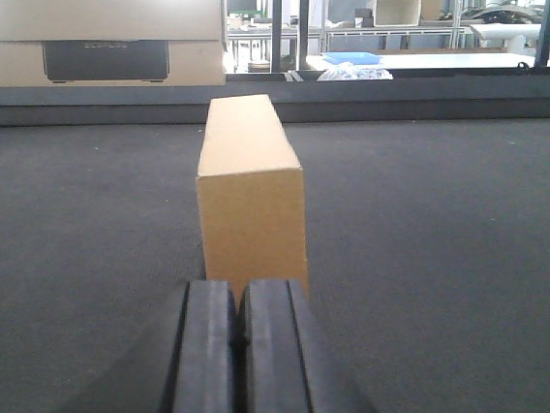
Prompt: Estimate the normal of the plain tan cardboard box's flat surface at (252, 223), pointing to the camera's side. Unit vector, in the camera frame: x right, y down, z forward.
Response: x=0.11, y=0.35, z=-0.93

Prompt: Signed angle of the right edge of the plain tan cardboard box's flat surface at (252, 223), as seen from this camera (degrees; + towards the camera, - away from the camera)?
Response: -4

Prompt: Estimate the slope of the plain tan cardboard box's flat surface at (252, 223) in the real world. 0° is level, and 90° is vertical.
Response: 87 deg

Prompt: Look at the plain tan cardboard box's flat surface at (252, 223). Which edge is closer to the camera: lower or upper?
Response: The upper edge

